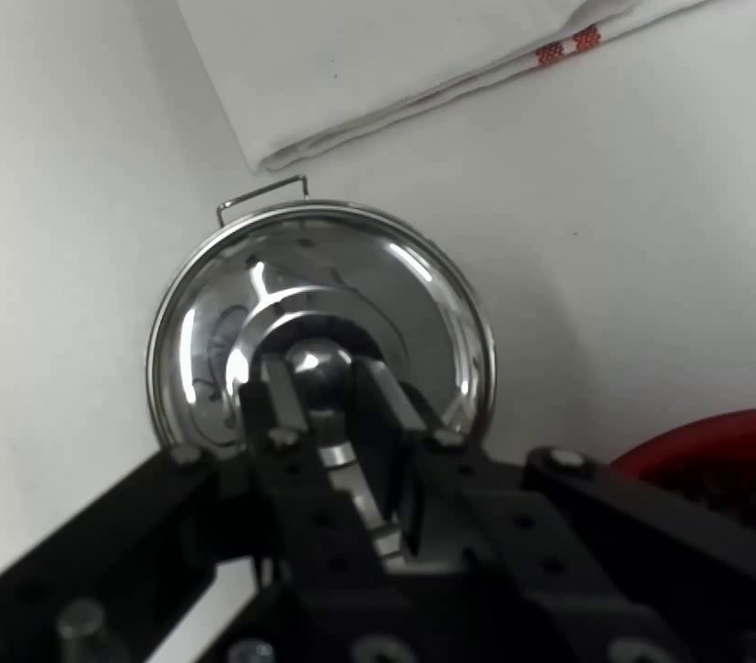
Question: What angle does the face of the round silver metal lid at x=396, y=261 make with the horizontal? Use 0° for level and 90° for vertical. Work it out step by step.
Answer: Normal (right, down, forward): x=0.15, y=-0.14, z=-0.98
Up: x=0.13, y=-0.13, z=-0.98
Result: 2 degrees.

